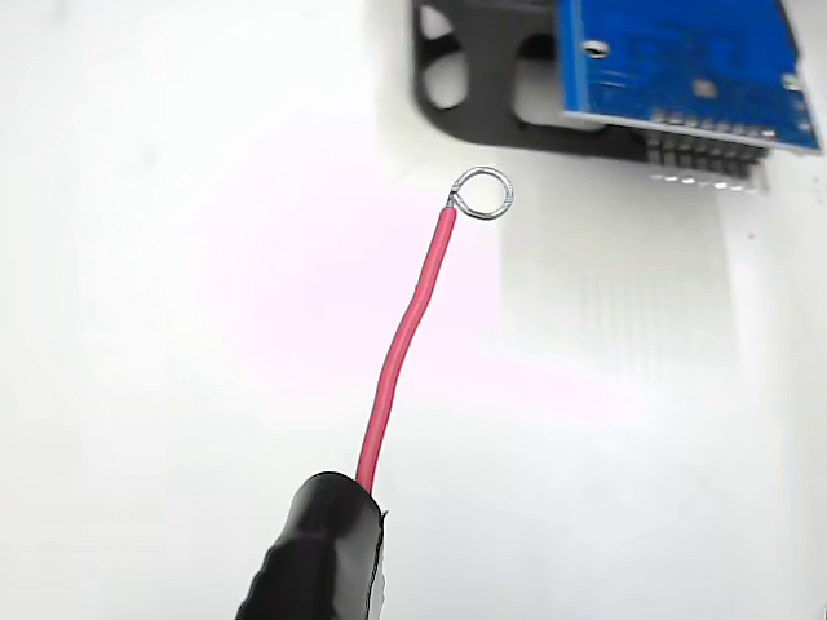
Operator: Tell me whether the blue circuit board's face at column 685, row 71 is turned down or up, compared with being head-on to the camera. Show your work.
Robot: Normal (right, down, forward): x=0.01, y=-0.53, z=-0.85
Result: up
